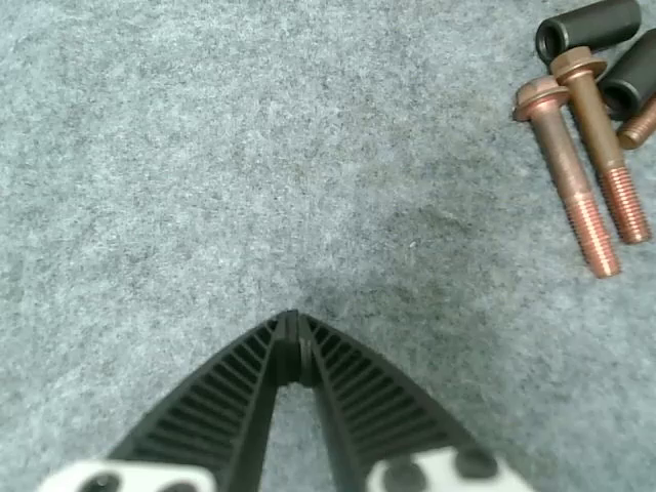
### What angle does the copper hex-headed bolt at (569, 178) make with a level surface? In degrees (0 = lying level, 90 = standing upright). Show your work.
Ends: lower (609, 276); upper (529, 82)
Axis, upper to lower (right, down, forward): x=0.25, y=0.94, z=-0.22
Up: x=-0.01, y=-0.29, z=-0.96
Result: 4 degrees

